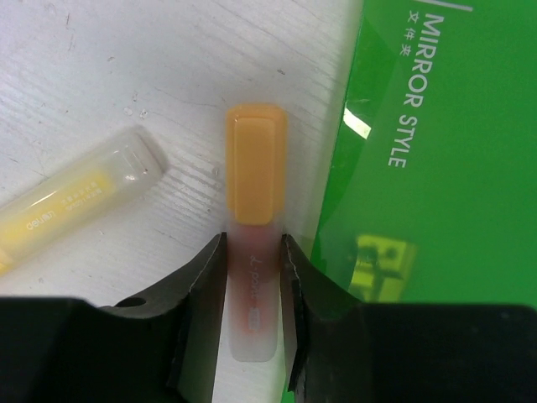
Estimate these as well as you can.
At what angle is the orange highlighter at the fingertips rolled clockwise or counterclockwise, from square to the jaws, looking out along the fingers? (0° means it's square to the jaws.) 1° clockwise.
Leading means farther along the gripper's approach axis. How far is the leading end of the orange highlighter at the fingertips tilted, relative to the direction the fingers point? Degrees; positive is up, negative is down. 61
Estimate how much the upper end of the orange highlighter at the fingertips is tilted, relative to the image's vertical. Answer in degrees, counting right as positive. 1
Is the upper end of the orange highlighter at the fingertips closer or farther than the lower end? Closer.
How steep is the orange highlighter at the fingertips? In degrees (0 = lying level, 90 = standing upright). 2°.
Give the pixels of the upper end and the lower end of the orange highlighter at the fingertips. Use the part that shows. 257,104 and 254,361
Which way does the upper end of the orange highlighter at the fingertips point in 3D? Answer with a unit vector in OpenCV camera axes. [0.02, -0.94, -0.35]
